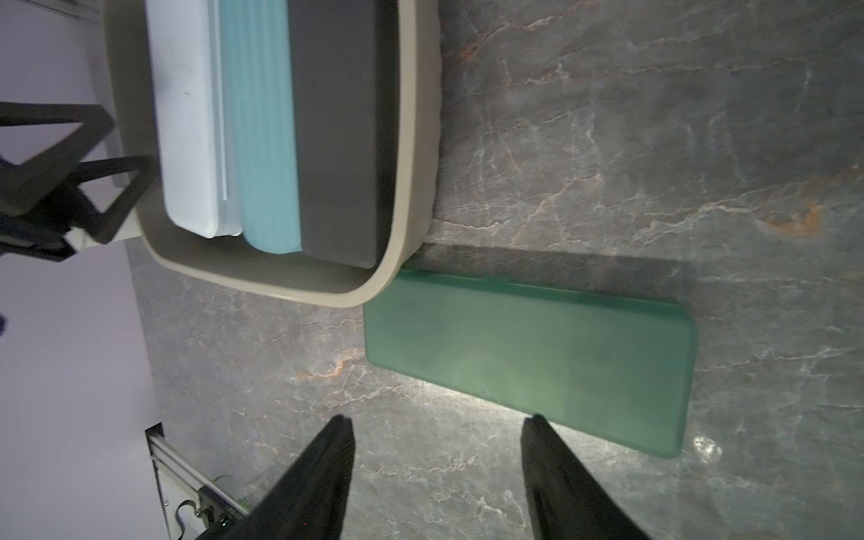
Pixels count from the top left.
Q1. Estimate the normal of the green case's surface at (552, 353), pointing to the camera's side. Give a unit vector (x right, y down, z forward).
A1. x=-0.48, y=0.19, z=-0.86

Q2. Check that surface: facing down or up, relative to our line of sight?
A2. Down.

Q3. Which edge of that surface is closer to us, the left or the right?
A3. Right.

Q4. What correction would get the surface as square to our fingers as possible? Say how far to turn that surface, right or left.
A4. Turn it right by 29 deg.

